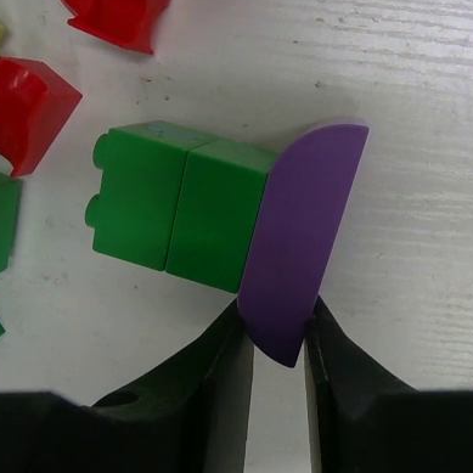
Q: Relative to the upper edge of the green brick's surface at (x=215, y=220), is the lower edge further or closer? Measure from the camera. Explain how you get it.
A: Normal (right, down, forward): (-0.23, 0.25, -0.94)
Result: further
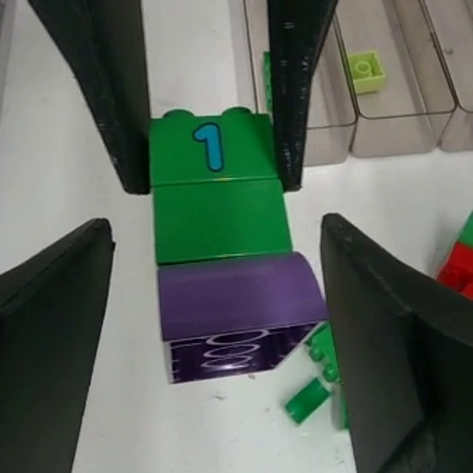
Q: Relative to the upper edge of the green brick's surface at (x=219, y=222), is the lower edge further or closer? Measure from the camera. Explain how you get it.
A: Normal (right, down, forward): (0.04, -0.37, -0.93)
Result: closer
